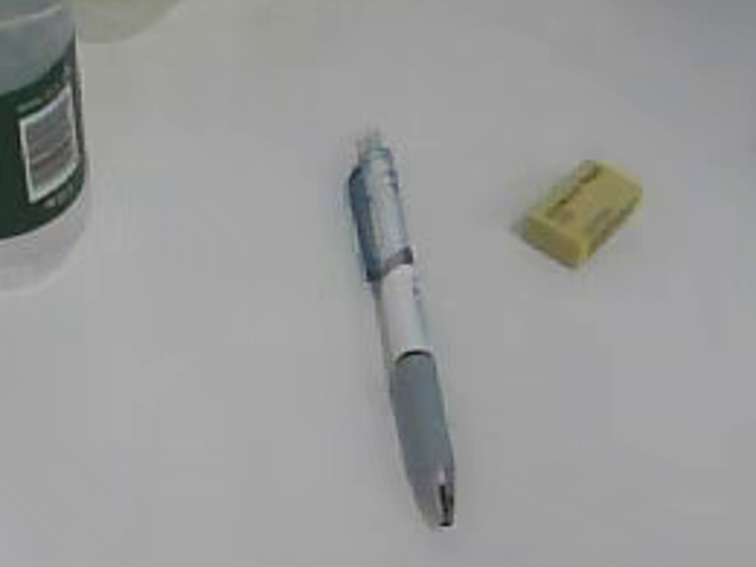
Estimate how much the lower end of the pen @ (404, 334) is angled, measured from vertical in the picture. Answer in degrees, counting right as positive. 12
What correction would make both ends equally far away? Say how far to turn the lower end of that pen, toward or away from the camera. turn it 38° away from the camera
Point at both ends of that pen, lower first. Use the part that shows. (445, 525) and (363, 136)
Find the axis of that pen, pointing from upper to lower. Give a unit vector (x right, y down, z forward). (0.16, 0.75, -0.64)
